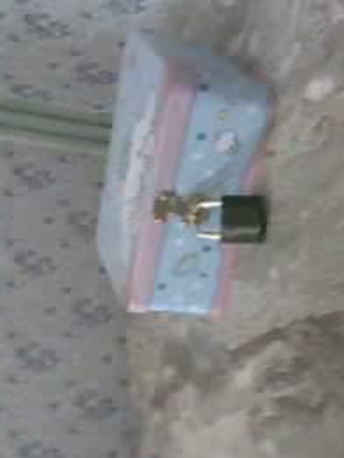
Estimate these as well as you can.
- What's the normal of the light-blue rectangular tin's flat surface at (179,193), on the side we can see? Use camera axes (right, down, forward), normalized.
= x=0.28, y=0.39, z=-0.88
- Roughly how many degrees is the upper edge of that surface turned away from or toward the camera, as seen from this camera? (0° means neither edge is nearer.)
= toward by 21°
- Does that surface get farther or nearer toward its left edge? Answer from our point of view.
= nearer
